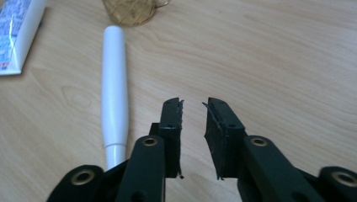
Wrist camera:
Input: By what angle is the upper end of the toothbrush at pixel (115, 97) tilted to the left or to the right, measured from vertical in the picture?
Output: to the left by 2 degrees
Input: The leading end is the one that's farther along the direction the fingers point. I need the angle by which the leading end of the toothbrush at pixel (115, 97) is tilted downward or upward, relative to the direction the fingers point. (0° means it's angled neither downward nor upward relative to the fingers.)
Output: upward by 46 degrees
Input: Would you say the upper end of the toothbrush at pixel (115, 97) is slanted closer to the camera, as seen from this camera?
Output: no
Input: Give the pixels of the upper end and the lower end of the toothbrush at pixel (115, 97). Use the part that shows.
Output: (113, 25) and (117, 168)
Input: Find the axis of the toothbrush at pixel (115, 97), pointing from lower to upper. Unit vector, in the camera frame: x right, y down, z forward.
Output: x=-0.18, y=-0.88, z=0.43
